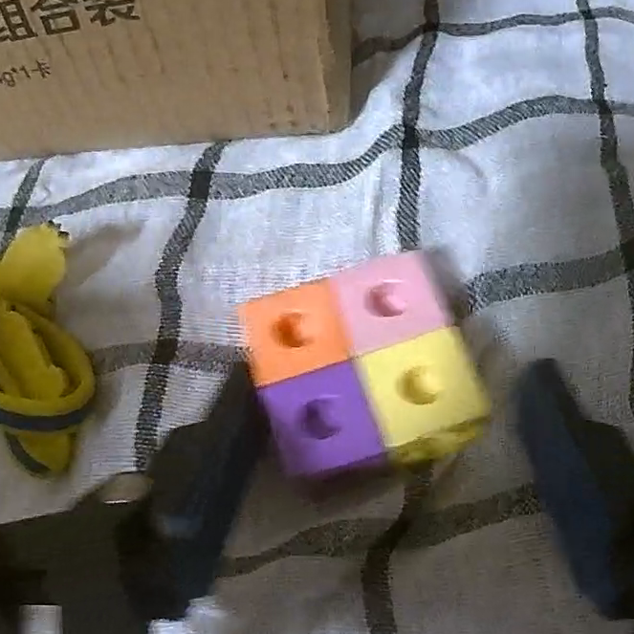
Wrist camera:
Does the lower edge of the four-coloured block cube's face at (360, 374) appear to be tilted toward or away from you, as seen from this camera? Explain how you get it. Normal (right, down, forward): (-0.13, -0.38, -0.92)
Result: Toward.
